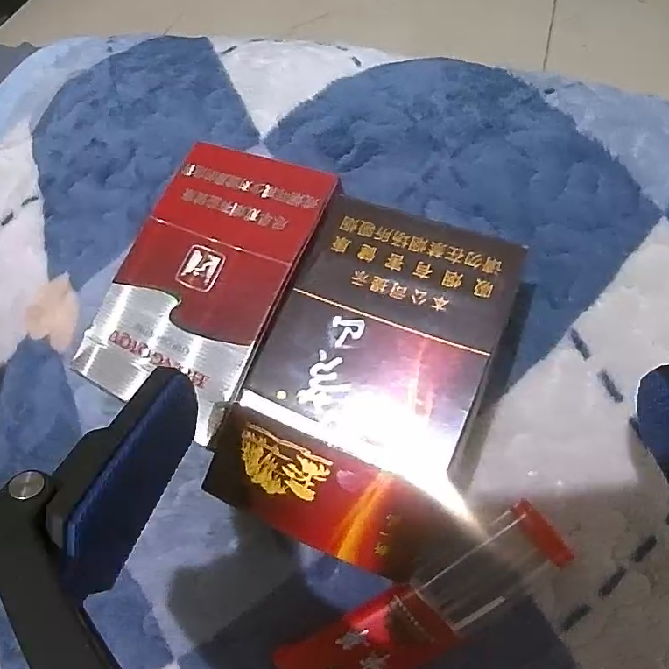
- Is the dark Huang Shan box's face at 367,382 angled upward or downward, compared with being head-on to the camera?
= Upward
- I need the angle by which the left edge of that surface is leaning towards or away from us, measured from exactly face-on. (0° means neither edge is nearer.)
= Away from us by 10 degrees
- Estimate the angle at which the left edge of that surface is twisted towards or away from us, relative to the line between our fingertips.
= Away from us by 5 degrees
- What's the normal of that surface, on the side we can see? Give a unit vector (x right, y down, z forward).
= (-0.22, -0.24, -0.95)
